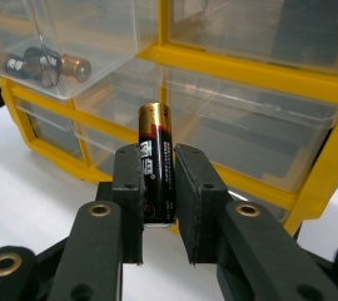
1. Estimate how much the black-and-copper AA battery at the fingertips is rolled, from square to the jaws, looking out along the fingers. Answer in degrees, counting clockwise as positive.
-4
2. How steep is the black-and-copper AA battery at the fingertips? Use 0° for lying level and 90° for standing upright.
29°
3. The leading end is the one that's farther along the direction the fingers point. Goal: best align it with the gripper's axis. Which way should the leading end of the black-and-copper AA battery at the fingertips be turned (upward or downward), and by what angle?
turn it 53° downward
